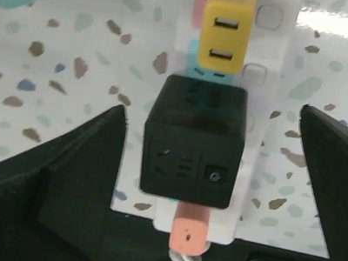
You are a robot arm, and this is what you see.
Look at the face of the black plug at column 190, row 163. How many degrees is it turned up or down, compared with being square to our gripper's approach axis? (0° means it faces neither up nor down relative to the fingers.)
up by 27°
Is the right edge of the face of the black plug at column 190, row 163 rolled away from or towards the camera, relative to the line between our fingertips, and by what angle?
towards by 8°
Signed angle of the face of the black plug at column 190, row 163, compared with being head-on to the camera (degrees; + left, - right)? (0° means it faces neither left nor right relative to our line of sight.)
15
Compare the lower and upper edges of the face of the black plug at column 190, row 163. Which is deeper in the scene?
lower
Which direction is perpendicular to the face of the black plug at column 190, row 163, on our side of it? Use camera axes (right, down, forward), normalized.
[-0.25, 0.54, -0.81]
